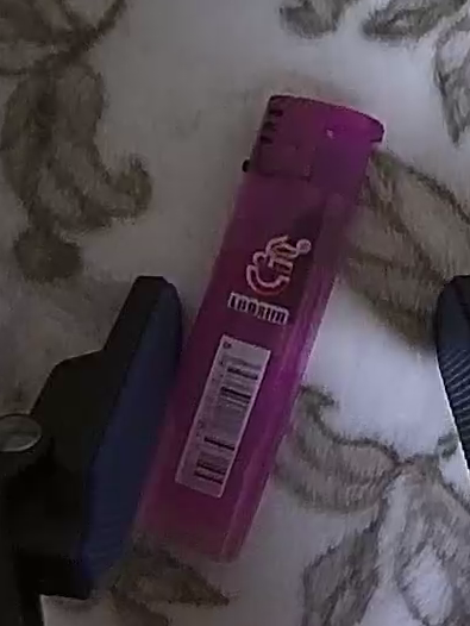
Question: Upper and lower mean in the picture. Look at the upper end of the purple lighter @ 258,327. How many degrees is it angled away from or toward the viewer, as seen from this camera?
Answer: 1° away

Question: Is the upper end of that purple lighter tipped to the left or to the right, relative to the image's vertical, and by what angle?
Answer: 18° right

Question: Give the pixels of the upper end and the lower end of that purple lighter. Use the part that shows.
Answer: 330,102 and 184,548

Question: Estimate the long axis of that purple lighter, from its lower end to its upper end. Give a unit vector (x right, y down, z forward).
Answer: x=0.31, y=-0.95, z=0.03

